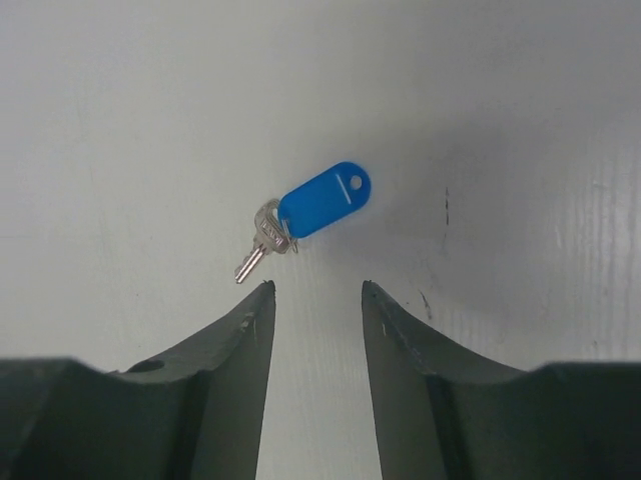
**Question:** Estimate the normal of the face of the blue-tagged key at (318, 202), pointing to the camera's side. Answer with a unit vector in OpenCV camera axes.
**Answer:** x=-0.44, y=0.19, z=-0.88

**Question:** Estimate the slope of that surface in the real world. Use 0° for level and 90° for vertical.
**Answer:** 2 degrees

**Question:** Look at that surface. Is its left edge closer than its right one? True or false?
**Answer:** false

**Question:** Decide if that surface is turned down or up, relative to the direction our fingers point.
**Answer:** up

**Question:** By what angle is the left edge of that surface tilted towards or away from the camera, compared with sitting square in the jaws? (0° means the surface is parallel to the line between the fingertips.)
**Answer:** 26 degrees away

